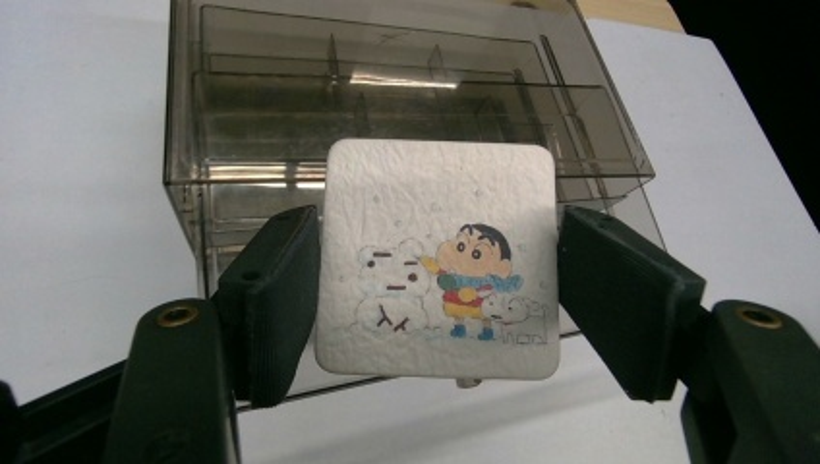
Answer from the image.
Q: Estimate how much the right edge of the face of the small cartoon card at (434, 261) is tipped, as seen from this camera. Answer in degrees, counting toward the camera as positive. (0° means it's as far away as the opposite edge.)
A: -4
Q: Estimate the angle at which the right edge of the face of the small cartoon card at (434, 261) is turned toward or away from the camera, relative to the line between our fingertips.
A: 0 degrees
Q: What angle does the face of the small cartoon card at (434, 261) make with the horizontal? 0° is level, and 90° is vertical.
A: 20 degrees
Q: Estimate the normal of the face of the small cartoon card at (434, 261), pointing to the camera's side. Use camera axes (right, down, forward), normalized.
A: [0.01, -0.20, -0.98]
